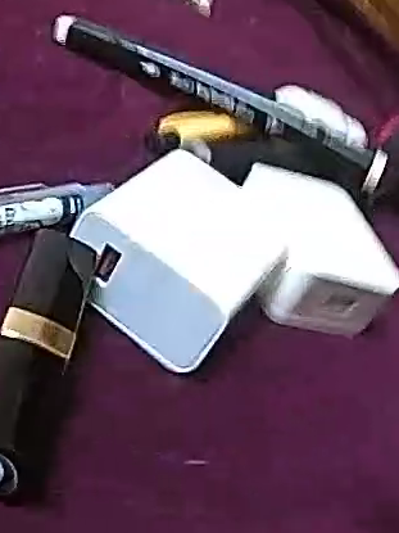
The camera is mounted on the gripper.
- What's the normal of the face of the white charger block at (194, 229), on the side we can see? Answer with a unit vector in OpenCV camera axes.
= [0.49, -0.68, -0.54]
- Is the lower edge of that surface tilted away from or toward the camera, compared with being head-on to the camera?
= toward
